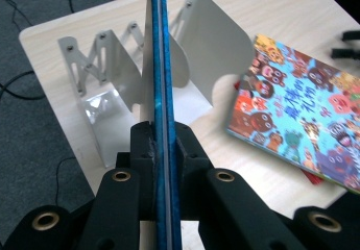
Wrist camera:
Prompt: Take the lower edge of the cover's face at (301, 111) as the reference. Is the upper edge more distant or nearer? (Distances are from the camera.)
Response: more distant

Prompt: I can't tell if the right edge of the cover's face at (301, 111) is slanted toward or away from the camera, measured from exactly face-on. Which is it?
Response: away from the camera

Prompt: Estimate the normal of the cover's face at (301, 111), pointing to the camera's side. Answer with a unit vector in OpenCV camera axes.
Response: x=0.29, y=-0.38, z=-0.88

